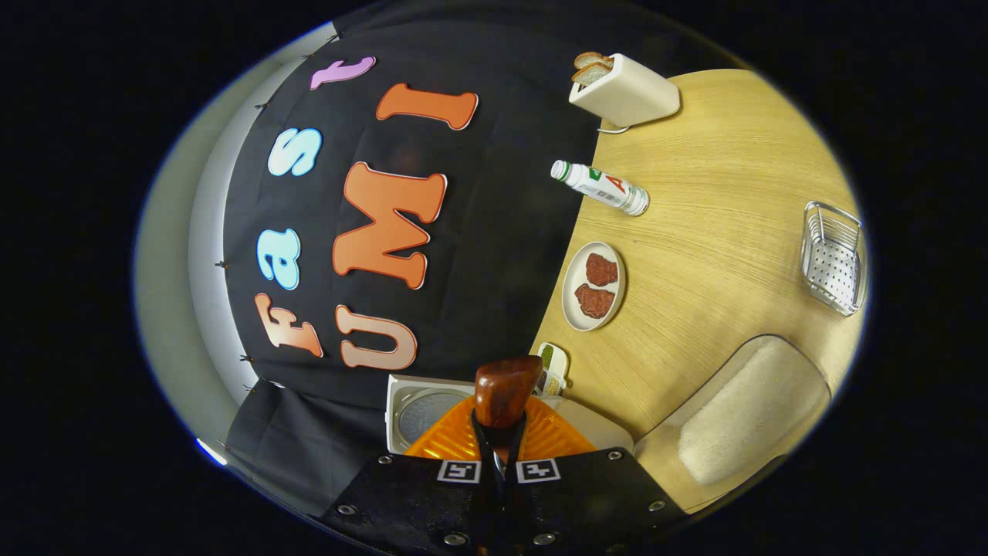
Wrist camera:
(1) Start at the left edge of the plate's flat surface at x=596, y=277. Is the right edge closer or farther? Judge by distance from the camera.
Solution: Closer.
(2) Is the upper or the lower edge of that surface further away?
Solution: Upper.
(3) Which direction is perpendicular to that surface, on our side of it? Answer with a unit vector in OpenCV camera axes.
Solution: [-0.97, -0.16, -0.20]
